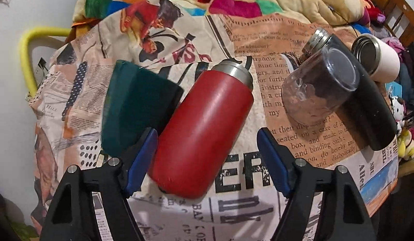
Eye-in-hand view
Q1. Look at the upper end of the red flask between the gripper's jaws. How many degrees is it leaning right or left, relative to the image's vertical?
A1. right by 27°

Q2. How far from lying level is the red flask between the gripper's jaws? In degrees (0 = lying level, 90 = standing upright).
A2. 0°

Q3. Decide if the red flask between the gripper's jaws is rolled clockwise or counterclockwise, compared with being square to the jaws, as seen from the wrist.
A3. clockwise

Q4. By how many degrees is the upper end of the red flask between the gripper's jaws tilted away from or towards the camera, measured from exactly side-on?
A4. away by 13°

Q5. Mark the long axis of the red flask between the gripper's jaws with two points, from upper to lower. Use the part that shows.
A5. <238, 63> and <171, 194>

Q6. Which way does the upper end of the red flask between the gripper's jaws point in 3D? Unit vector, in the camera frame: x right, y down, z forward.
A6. [0.44, -0.86, 0.24]

